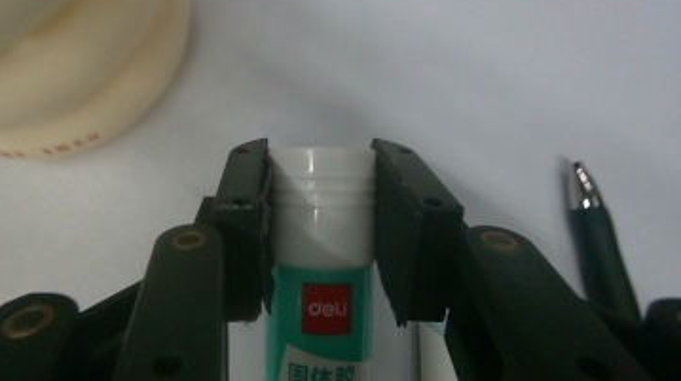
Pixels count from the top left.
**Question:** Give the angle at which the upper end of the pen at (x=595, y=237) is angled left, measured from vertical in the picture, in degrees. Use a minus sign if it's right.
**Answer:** 14

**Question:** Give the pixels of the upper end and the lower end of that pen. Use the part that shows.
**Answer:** (x=576, y=162) and (x=617, y=321)

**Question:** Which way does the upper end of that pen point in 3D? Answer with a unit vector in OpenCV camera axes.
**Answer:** (-0.12, -0.99, 0.11)

